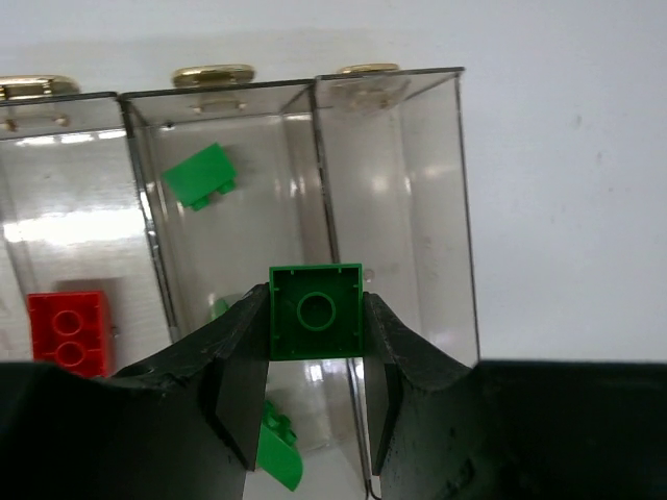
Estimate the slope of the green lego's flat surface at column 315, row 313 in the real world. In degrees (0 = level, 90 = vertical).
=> 20°
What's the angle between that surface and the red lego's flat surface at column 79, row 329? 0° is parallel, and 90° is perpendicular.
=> 23°
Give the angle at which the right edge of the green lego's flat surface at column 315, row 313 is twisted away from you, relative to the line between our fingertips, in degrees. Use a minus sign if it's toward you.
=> 5
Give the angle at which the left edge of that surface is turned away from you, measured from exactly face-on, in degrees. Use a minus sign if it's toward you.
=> -2
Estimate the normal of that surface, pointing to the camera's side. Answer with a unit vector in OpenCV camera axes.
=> x=0.08, y=-0.12, z=-0.99
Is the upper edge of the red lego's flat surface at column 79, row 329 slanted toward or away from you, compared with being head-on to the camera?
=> toward
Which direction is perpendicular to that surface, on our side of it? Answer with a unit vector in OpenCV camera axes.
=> x=0.40, y=0.10, z=-0.91
